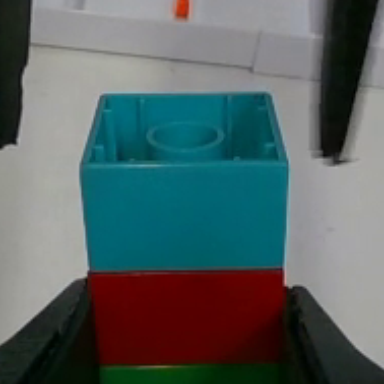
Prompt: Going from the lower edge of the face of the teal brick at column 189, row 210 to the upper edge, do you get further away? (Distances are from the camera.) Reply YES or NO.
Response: NO

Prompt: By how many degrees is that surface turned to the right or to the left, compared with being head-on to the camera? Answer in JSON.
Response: {"direction": "right", "degrees": 1}

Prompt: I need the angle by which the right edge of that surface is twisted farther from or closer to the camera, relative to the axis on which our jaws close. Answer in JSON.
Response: {"direction": "farther", "degrees": 3}

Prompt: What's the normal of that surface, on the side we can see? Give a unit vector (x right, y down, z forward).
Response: x=0.01, y=0.47, z=-0.88

